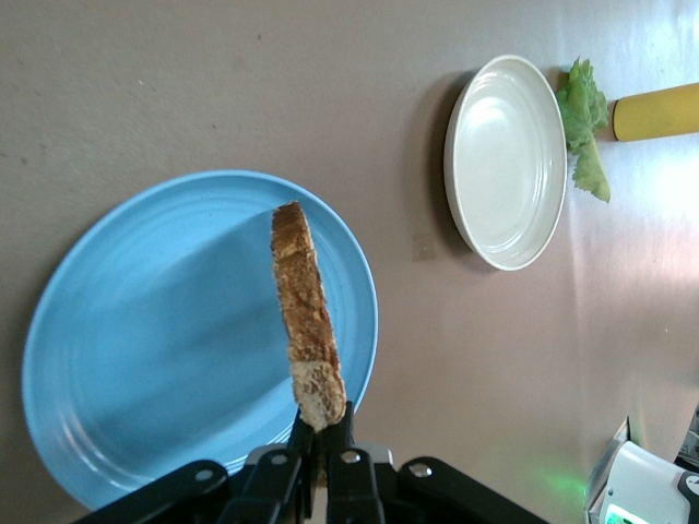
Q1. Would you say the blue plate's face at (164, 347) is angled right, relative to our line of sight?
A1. Yep

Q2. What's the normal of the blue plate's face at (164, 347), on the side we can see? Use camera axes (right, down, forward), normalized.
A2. (0.67, 0.04, -0.74)

